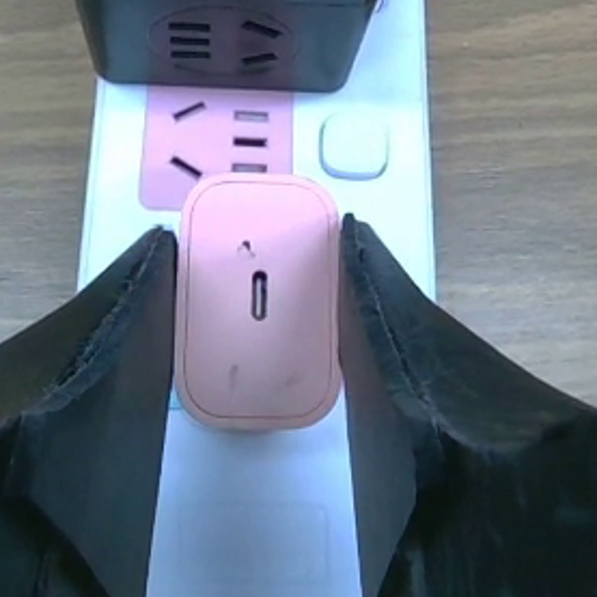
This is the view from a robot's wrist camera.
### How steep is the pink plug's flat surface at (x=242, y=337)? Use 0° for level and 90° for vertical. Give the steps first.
Normal (right, down, forward): (0.21, 0.17, -0.96)
Up: (0.08, -0.12, -0.99)
Result: 19 degrees

